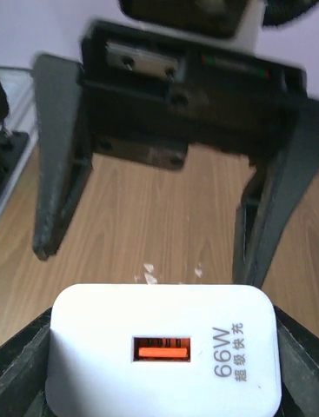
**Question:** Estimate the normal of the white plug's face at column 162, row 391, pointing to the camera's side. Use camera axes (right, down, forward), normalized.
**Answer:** (-0.05, -0.26, -0.96)

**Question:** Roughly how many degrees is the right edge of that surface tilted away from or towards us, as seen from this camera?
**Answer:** Towards by 2°

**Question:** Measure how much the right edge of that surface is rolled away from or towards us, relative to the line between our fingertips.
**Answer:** Towards by 2°

